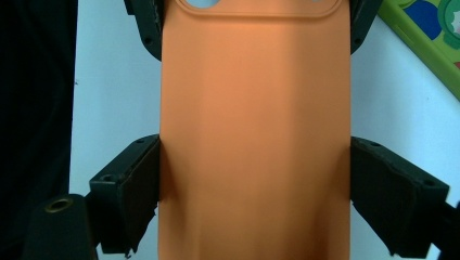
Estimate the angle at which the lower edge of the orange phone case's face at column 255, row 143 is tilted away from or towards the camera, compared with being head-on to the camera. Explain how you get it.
Normal (right, down, forward): x=0.03, y=0.00, z=-1.00
Result: 3° away from the camera

